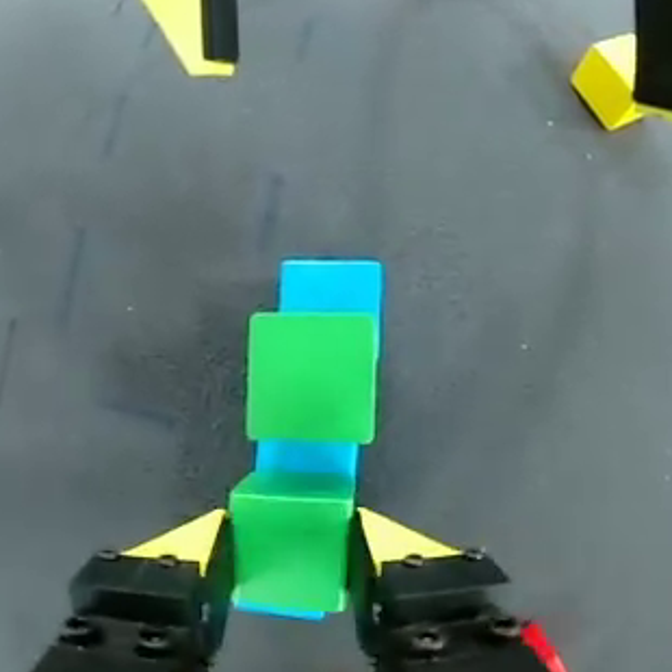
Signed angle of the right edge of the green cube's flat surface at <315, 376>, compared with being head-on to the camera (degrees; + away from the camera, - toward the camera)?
-6
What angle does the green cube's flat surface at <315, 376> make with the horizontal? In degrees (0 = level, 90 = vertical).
3°
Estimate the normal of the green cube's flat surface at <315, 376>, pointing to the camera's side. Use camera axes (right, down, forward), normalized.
(-0.06, -0.04, -1.00)
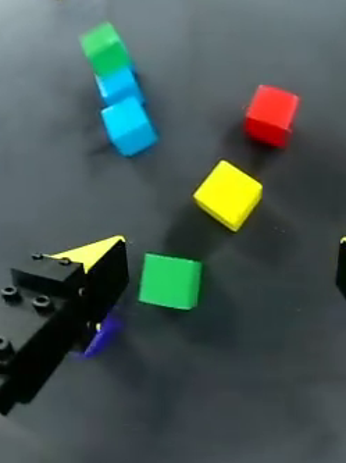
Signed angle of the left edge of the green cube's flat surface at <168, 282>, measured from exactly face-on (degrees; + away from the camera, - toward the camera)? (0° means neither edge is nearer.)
15
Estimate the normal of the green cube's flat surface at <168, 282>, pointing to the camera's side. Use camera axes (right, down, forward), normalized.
(-0.24, -0.19, -0.95)
